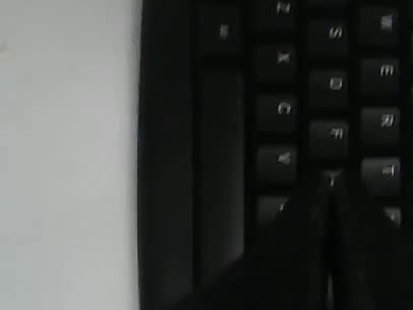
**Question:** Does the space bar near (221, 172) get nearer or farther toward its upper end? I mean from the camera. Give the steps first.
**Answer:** Ends: upper (222, 70); lower (220, 283)
Axis, lower to upper (right, down, forward): x=-0.01, y=-0.99, z=-0.11
Result: Nearer

